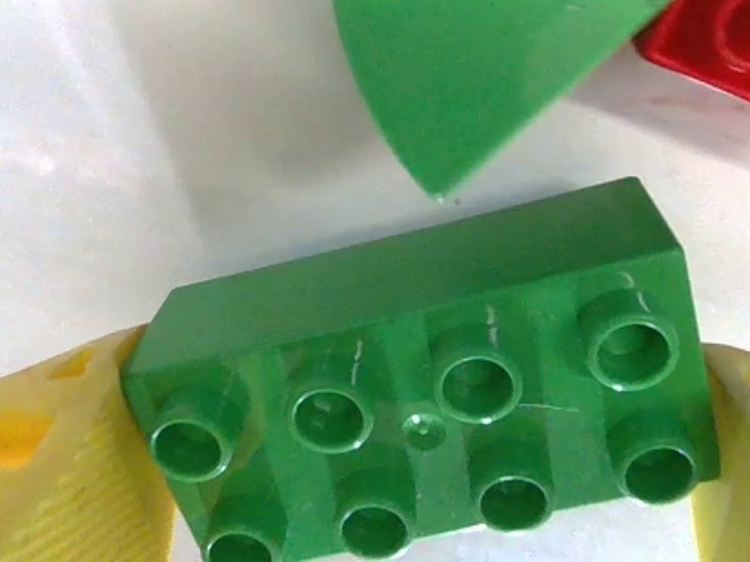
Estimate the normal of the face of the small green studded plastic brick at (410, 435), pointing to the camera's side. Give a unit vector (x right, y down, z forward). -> x=-0.06, y=0.43, z=-0.90
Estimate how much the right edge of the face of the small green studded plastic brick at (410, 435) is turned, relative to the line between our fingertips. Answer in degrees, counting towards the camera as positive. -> -1
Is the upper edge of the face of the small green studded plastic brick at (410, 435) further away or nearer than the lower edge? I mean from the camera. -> nearer
